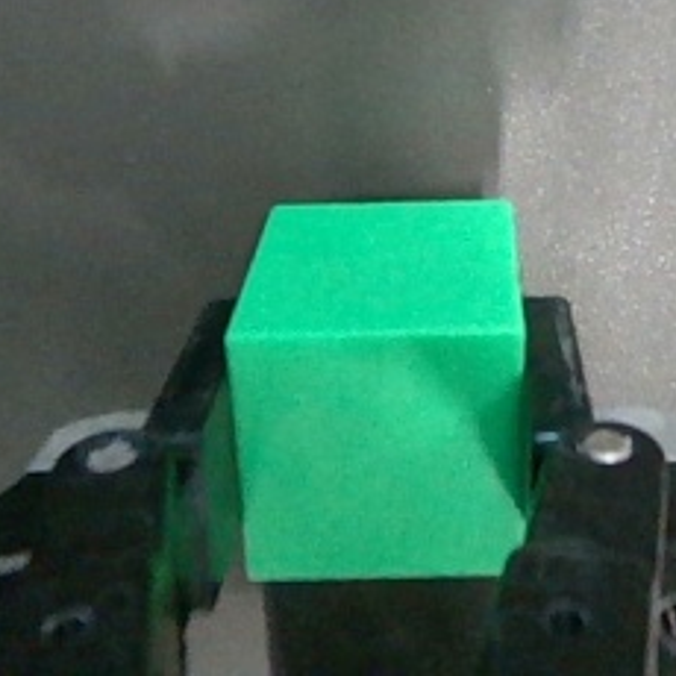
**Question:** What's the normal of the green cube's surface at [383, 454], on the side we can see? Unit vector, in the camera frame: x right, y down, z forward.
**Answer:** x=-0.09, y=0.47, z=-0.88

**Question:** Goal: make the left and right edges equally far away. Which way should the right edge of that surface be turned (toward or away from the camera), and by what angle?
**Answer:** turn it away from the camera by 3 degrees

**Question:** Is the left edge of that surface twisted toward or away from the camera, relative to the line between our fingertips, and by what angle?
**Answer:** toward the camera by 1 degree

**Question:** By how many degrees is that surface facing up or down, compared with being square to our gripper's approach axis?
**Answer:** down by 5 degrees

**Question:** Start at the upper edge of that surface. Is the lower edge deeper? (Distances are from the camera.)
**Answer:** yes

